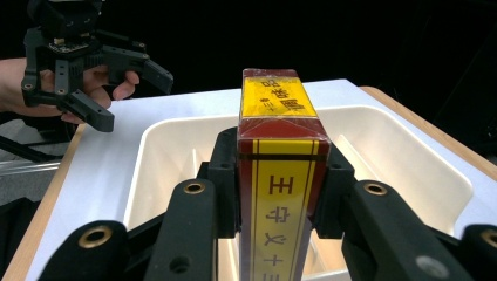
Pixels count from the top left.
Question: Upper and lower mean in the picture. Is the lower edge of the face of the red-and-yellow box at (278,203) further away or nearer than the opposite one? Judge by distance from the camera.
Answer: Further away.

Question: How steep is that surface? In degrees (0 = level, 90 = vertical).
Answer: 79°.

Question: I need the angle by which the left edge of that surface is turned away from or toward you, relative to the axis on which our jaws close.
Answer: Away from me by 1°.

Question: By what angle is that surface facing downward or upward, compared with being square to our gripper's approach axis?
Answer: Downward by 6°.

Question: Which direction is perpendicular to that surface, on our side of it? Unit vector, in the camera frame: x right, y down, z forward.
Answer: [0.01, 0.45, -0.89]

